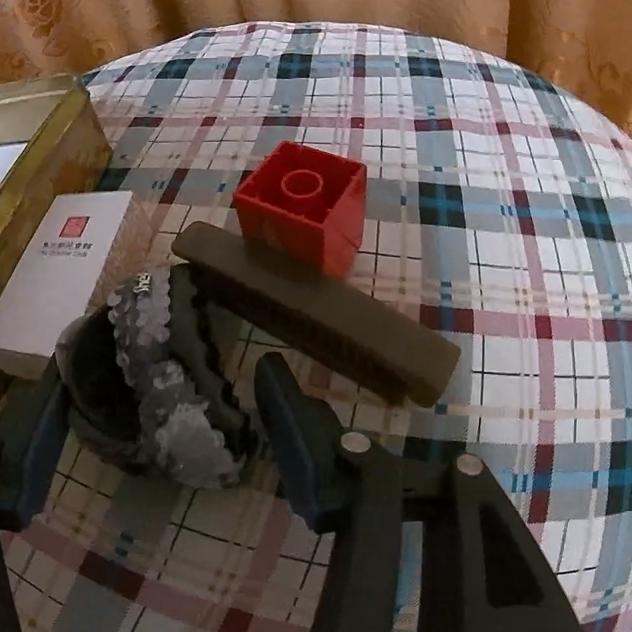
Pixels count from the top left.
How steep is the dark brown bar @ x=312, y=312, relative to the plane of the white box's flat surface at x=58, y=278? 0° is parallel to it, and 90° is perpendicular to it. 1°
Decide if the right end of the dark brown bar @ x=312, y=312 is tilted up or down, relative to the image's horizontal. Down
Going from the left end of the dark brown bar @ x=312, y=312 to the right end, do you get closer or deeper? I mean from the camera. Closer
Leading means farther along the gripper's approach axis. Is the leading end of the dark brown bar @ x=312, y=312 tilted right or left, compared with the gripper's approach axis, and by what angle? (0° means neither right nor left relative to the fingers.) 46° left
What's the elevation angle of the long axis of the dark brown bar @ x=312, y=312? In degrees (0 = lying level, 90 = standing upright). 2°
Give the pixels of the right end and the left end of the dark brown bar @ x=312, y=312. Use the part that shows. x=445, y=387 and x=175, y=238
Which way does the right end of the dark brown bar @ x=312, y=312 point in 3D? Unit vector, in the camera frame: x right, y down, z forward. [0.85, 0.47, -0.23]
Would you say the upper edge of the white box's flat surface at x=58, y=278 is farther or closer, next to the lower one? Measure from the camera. Farther
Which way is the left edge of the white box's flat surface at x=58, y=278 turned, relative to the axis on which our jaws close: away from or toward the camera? Away
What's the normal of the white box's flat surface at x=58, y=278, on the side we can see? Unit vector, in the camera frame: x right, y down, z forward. [0.01, -0.49, -0.87]
